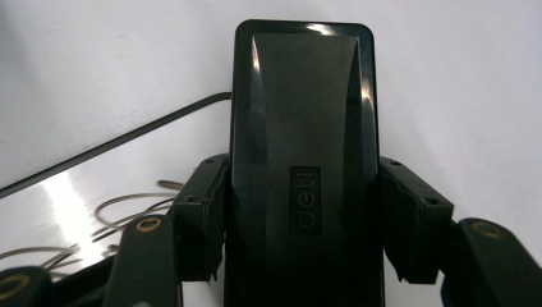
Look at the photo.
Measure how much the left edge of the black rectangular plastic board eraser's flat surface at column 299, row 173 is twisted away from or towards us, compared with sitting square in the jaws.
1° towards

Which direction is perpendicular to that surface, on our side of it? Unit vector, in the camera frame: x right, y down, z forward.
(0.03, -0.13, -0.99)

